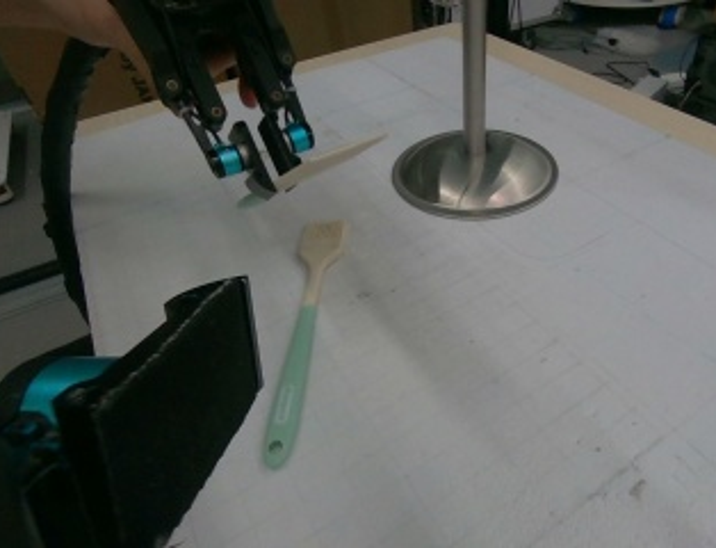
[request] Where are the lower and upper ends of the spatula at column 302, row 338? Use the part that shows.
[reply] column 277, row 467 and column 326, row 218
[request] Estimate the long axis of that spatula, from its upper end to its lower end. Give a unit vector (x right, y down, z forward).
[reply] x=-0.07, y=0.67, z=-0.74
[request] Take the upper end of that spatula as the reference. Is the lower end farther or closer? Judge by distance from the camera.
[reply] Closer
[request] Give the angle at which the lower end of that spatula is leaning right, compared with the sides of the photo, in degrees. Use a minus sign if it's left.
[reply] -11
